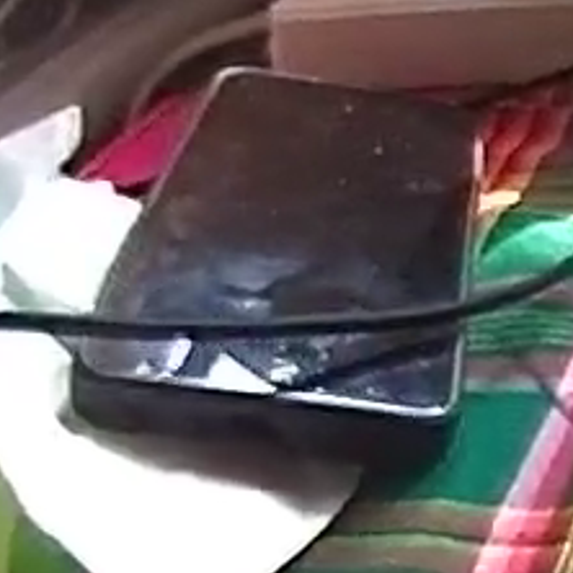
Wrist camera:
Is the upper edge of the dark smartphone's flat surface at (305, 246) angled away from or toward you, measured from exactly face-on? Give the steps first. Normal (right, down, forward): [0.12, -0.89, -0.45]
Result: Away.
